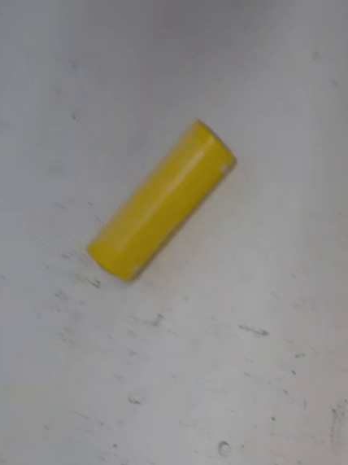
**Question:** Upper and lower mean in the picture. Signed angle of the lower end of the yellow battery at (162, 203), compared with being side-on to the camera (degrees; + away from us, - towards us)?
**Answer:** 5

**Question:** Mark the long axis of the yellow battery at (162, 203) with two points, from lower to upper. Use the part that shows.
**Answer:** (105, 269) and (218, 138)

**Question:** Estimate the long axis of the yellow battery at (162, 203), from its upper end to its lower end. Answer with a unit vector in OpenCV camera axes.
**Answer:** (-0.65, 0.75, 0.11)

